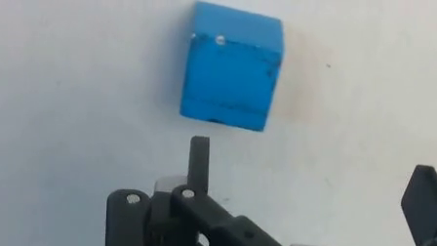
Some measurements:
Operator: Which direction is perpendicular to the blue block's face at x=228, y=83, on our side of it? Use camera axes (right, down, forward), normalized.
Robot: [-0.05, 0.47, -0.88]
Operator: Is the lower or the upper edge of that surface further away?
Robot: The lower edge
